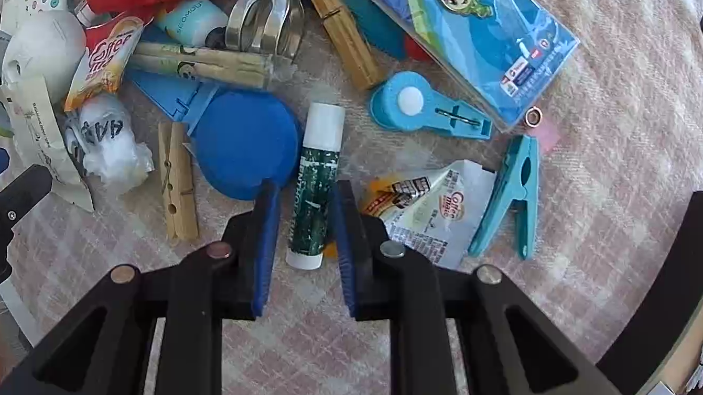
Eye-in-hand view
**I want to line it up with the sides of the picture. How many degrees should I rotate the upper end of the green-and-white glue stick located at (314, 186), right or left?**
Turn it 9° left

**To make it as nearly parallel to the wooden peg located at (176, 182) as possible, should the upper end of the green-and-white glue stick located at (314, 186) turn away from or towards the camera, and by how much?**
Turn it 2° away from the camera

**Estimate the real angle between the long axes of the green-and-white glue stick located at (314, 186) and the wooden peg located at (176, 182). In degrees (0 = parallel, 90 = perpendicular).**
13°

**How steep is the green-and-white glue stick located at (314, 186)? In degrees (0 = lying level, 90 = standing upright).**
1°

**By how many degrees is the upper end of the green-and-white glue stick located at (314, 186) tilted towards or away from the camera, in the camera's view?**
11° towards

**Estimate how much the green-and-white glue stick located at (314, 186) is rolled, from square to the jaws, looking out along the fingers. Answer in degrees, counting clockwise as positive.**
9

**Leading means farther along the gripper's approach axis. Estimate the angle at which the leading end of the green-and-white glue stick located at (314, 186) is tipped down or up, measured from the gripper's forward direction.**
71° up

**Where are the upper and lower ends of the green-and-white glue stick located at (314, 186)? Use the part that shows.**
(327, 102) and (301, 269)

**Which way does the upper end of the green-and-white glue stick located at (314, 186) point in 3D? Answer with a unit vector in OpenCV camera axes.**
x=0.16, y=-0.97, z=-0.19

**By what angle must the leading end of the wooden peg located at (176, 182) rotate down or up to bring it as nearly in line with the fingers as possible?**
Turn it 69° down

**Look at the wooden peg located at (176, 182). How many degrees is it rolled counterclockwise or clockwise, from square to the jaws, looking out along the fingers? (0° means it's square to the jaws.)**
5° counterclockwise

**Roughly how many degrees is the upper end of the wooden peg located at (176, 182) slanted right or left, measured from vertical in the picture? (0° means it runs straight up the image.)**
5° left

